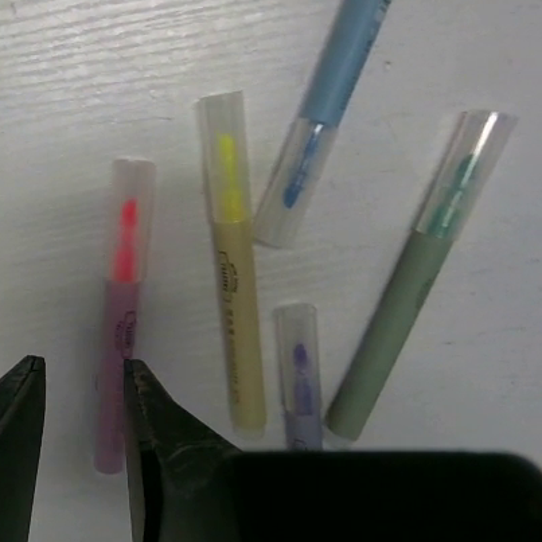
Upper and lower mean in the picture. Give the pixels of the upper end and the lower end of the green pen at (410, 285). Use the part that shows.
(492, 110) and (338, 436)

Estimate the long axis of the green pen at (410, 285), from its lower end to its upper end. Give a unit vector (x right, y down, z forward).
[0.33, -0.93, -0.14]

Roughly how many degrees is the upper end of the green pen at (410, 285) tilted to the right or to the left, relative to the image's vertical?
25° right.

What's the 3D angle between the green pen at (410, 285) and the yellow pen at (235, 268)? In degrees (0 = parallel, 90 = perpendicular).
25°.

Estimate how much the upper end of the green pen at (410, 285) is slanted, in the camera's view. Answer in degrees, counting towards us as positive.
6

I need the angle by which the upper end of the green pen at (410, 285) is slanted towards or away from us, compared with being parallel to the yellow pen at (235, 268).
13° away.

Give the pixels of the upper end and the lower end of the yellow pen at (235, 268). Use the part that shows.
(220, 94) and (249, 436)

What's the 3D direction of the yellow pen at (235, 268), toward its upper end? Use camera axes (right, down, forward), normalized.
[-0.07, -0.96, -0.28]

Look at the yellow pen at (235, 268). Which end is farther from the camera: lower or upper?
Lower.

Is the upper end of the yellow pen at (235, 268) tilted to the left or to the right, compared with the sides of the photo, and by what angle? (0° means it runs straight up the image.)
5° left.

